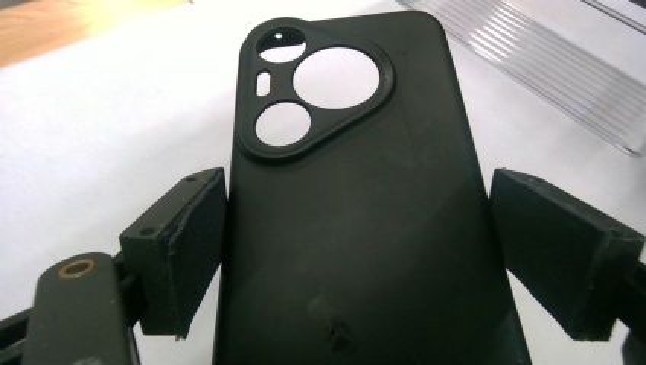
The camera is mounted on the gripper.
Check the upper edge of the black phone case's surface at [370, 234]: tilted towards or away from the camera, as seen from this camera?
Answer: away
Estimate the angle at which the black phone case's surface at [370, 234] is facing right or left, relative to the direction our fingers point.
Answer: 5° left
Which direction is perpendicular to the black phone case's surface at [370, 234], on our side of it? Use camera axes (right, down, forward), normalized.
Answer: [-0.07, -0.37, -0.93]
